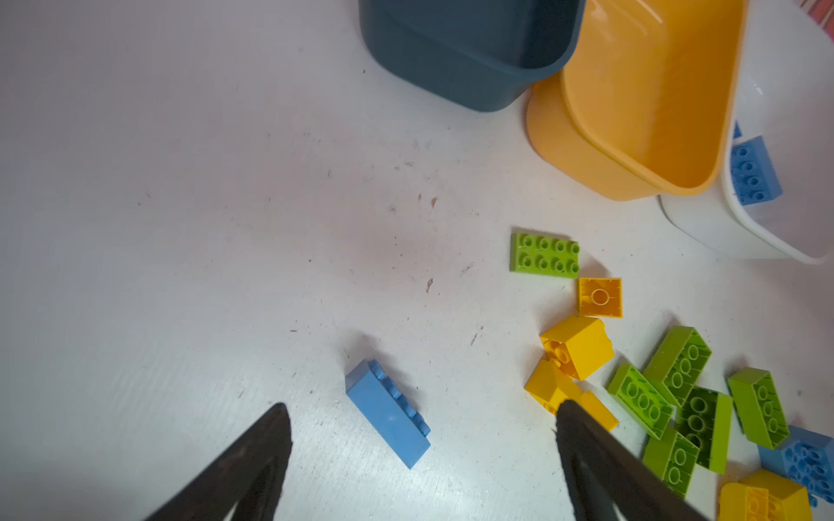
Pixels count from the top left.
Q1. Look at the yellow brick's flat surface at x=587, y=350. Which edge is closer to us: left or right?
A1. the left edge

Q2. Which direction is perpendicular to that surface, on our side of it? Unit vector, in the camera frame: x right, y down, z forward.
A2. (0.25, -0.07, -0.97)

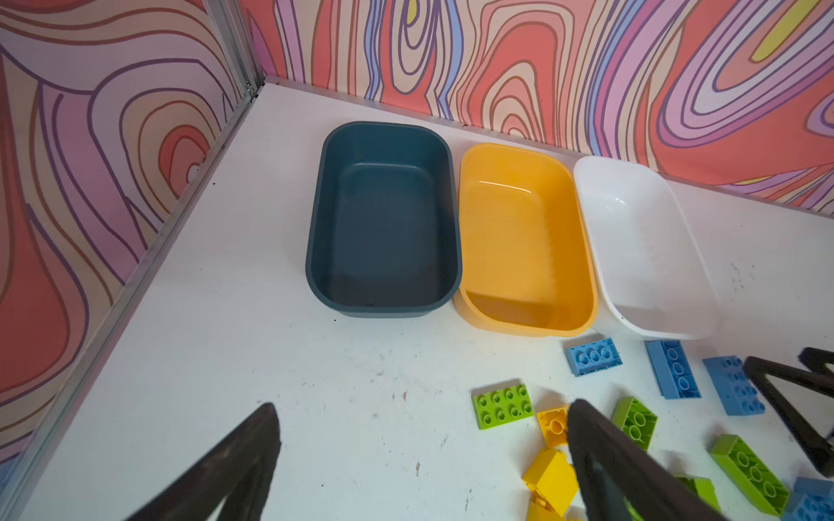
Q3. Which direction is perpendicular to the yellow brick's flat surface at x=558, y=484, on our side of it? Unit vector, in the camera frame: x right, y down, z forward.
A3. (0.13, -0.44, -0.89)

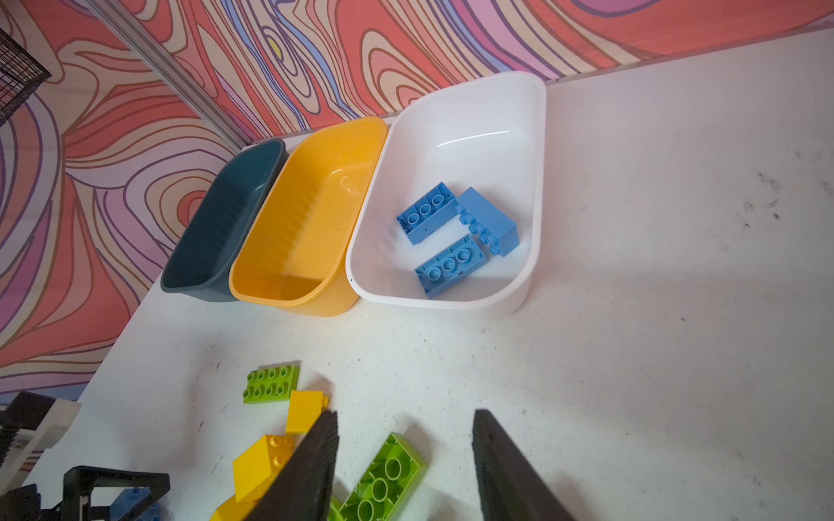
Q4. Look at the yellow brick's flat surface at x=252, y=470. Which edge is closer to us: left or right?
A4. the right edge

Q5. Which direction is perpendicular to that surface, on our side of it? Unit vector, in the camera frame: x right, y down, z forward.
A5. (-0.38, -0.47, -0.80)

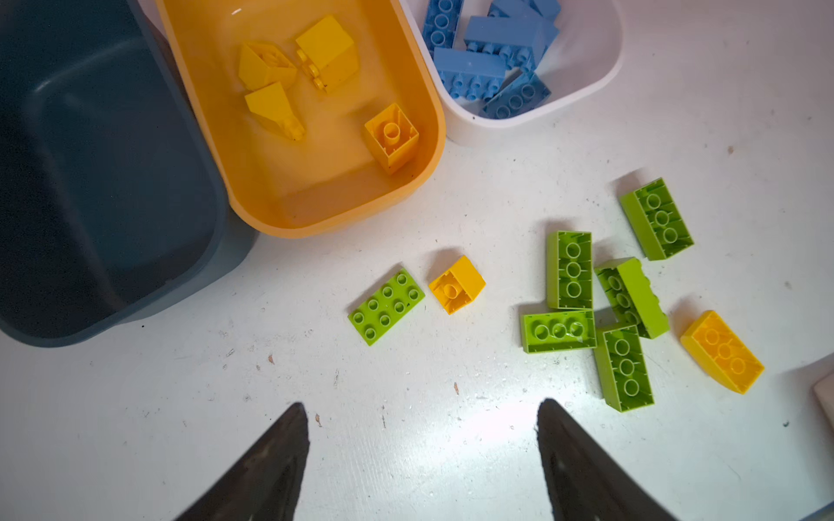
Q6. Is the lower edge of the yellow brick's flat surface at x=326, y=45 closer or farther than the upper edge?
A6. closer

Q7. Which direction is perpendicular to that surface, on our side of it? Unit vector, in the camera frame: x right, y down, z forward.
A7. (0.06, -0.08, -1.00)

